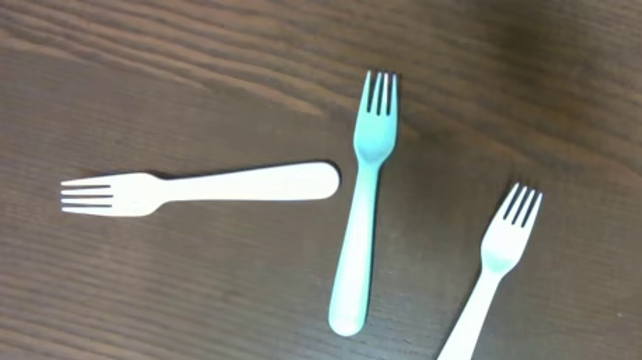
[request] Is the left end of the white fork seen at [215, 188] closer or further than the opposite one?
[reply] further
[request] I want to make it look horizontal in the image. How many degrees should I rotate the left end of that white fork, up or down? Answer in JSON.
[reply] {"turn": "up", "degrees": 5}
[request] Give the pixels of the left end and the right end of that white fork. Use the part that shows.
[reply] [60, 200] and [338, 178]
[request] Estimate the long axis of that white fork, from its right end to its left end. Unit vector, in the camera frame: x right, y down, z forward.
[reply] (-0.97, 0.10, 0.23)
